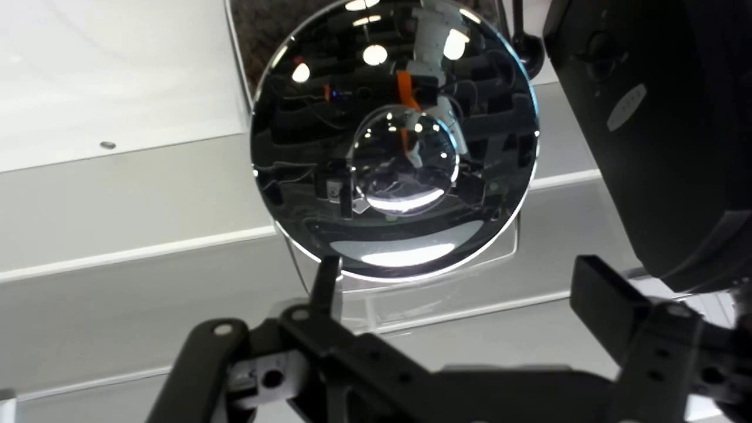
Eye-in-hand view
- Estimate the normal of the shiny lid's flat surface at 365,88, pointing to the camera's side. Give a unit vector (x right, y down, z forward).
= (0.13, 0.32, -0.94)
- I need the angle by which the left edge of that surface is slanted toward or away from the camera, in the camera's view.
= Toward the camera by 6°
